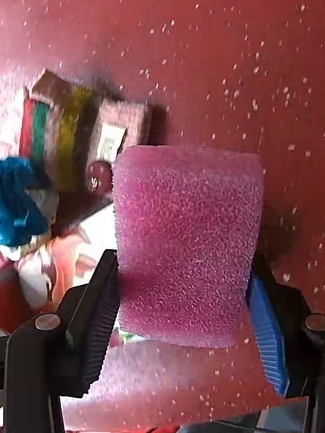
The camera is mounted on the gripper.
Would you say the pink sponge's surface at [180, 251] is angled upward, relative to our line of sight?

no

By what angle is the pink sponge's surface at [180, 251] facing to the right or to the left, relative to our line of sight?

10° left

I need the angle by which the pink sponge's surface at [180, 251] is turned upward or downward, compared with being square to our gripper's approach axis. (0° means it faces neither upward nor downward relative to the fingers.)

1° down

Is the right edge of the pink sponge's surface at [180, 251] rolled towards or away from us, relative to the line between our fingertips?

towards

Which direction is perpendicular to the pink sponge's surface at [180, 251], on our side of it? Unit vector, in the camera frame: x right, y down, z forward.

x=-0.20, y=0.39, z=-0.90

